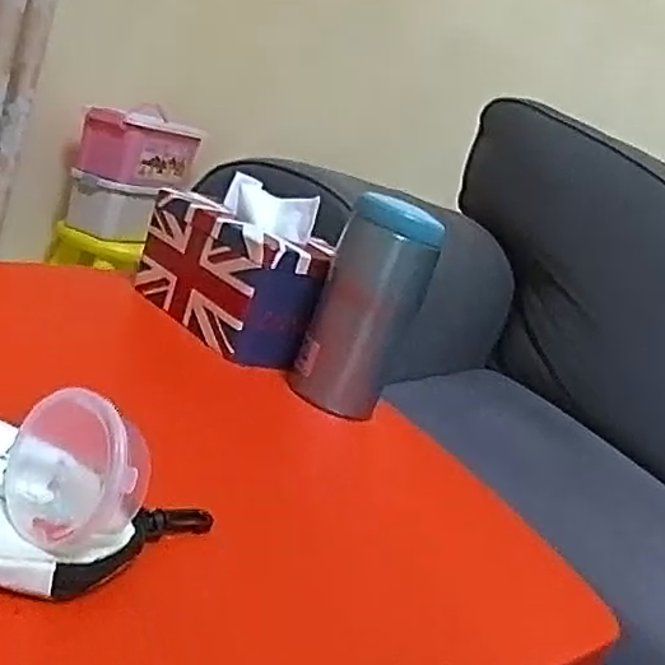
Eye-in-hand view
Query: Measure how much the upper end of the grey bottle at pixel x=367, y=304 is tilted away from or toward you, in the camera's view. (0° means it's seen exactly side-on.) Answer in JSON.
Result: {"direction": "toward", "degrees": 11}
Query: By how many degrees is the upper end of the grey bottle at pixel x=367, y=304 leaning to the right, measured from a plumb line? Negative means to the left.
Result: -1
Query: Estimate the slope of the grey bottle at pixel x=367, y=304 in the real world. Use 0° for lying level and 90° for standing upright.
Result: 89°.
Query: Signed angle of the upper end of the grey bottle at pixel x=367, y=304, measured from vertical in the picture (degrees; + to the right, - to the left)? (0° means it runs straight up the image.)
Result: 21
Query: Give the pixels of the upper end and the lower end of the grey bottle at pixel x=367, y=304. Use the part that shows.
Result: x=406, y=197 and x=325, y=411
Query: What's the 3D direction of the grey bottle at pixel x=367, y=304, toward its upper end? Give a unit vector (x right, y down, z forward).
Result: x=0.35, y=-0.91, z=-0.23
